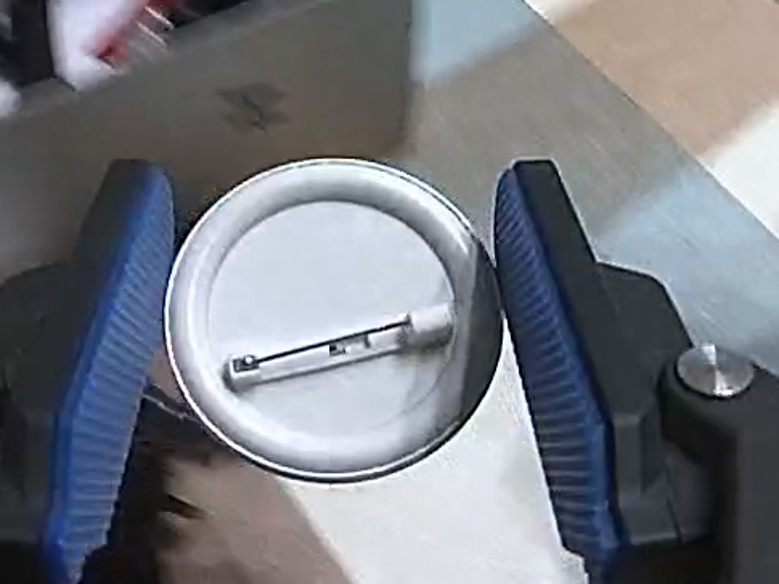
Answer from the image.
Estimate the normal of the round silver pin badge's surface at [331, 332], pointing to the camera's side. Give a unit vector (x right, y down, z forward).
[0.00, -0.25, -0.97]
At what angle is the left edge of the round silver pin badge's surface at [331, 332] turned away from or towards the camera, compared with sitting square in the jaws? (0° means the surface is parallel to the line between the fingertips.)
Away by 4°.
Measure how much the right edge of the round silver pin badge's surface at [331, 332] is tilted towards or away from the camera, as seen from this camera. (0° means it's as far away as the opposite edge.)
Towards by 3°.
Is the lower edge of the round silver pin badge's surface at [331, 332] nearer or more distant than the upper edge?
Nearer.
